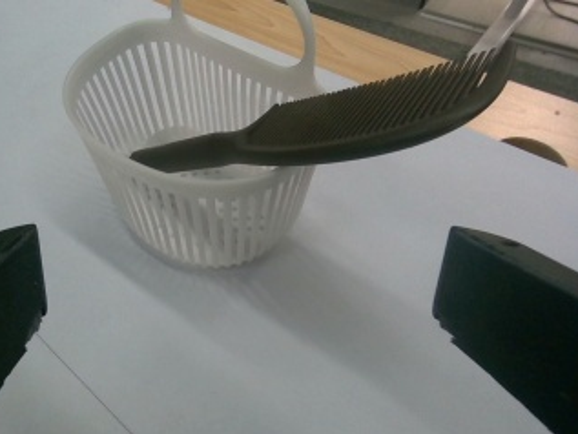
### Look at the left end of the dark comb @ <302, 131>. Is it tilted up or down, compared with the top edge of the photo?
down

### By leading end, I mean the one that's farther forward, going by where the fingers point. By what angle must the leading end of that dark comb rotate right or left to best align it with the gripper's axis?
turn it right by 43°

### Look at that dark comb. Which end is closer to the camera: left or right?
right

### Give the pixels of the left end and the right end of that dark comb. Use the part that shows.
<134, 166> and <519, 88>

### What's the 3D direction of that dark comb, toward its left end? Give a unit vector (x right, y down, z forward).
x=-0.81, y=0.01, z=0.59

